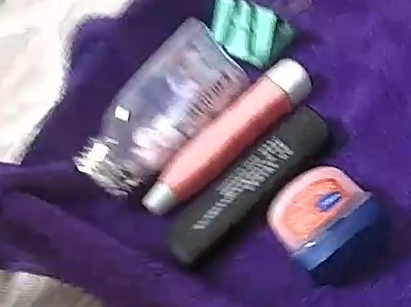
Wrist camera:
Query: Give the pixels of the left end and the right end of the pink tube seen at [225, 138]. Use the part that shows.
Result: [149, 211] and [304, 69]
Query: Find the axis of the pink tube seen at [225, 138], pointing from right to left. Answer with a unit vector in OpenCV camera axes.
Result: x=-0.74, y=0.67, z=-0.03
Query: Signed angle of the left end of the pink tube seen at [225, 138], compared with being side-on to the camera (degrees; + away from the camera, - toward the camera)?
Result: -5
